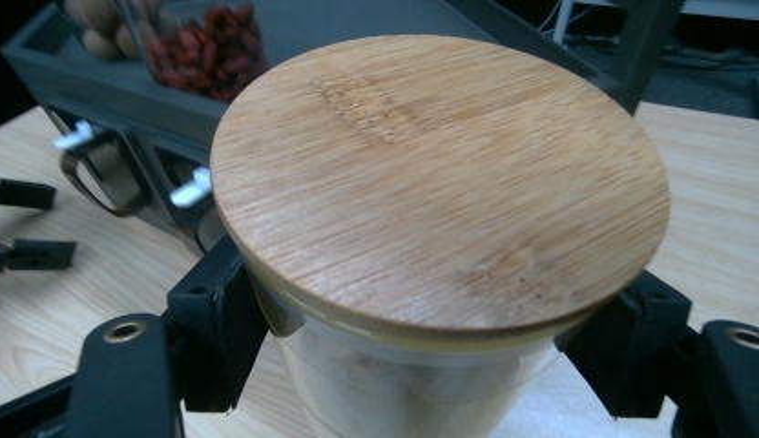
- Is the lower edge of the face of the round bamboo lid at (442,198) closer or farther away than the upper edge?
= Closer
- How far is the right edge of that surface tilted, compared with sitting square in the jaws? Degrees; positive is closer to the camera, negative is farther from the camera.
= 0
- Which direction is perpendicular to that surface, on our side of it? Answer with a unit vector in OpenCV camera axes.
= x=0.03, y=-0.63, z=-0.77
